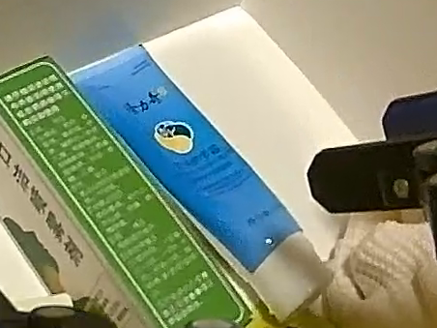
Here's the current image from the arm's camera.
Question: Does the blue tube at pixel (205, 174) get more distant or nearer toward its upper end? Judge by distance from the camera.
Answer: More distant

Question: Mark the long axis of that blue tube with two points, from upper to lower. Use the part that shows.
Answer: (95, 54) and (309, 297)

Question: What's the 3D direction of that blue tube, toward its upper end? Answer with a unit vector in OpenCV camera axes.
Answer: (-0.63, -0.66, 0.42)

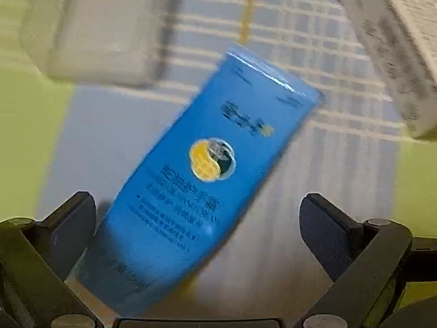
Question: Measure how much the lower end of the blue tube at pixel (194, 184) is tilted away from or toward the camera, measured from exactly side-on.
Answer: 5 degrees toward the camera

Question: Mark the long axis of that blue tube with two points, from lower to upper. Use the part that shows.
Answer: (104, 302) and (282, 64)

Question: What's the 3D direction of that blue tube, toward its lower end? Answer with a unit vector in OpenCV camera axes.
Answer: (-0.58, 0.80, -0.15)

